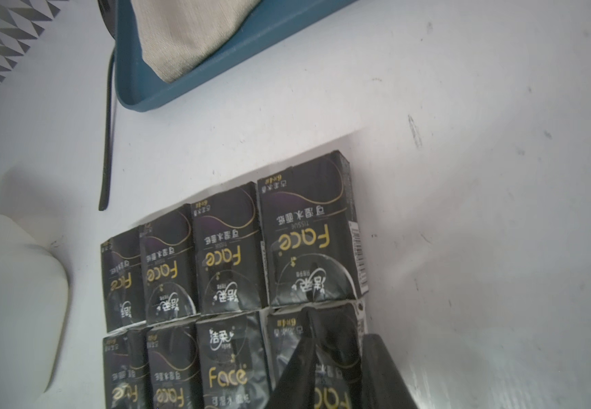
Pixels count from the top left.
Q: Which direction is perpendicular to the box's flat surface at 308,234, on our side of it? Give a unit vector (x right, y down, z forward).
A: [-0.45, -0.11, -0.89]
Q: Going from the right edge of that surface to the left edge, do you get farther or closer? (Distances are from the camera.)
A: farther
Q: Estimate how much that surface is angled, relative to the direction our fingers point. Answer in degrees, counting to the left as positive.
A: 24
